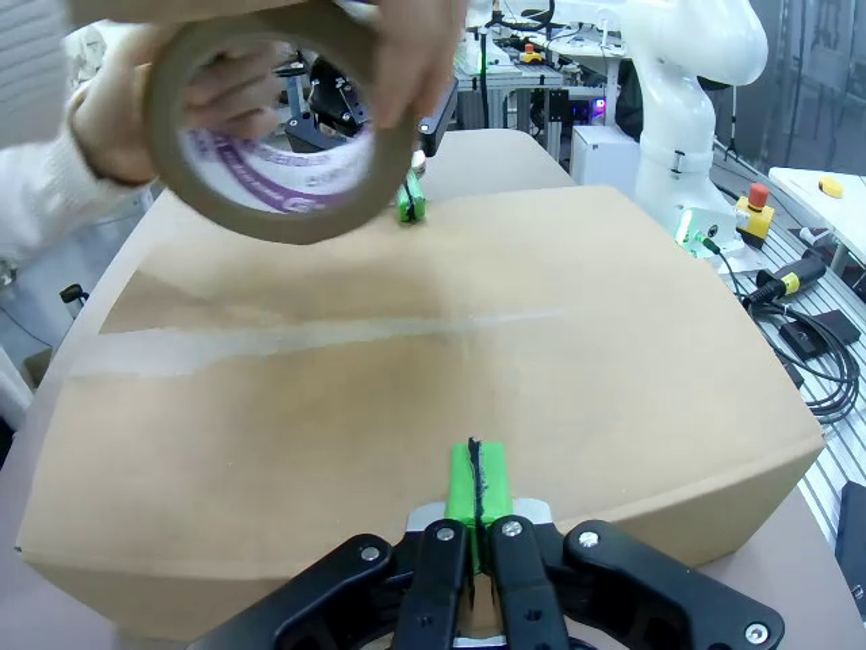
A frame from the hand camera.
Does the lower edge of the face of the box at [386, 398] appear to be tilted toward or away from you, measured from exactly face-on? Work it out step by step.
Normal (right, down, forward): x=-0.07, y=-0.78, z=-0.62
Result: toward me
